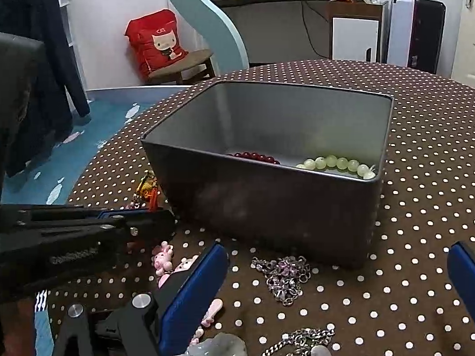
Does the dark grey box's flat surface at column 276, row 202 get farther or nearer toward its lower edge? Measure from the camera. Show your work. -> Normal (right, down, forward): (-0.48, 0.63, -0.61)
Result: farther
